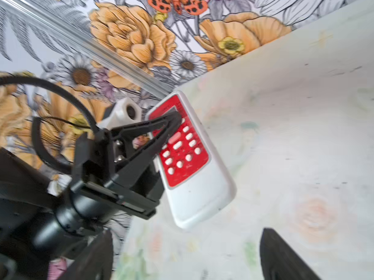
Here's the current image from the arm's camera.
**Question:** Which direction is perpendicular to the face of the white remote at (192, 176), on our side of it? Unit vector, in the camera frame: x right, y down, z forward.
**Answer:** (-0.53, -0.45, -0.72)

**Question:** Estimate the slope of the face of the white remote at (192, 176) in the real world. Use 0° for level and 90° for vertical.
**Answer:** 19 degrees

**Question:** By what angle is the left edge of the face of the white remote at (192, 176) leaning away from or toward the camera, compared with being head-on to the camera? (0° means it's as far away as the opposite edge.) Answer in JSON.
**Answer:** {"direction": "away", "degrees": 32}

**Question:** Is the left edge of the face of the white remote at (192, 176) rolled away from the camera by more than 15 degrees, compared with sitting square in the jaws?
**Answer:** yes

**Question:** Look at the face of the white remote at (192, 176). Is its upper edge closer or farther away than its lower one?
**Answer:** farther away

